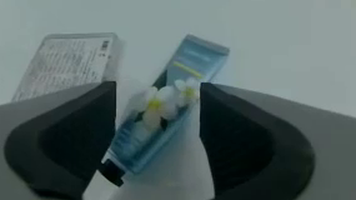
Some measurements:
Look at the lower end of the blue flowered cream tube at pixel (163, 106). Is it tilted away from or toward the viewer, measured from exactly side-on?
Toward the viewer

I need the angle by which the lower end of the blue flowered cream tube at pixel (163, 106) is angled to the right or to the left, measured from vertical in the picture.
37 degrees to the left

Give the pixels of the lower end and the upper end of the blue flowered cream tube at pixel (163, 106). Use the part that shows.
(105, 177) and (209, 37)

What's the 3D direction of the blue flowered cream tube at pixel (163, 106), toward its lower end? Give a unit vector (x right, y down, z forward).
[-0.51, 0.75, -0.41]

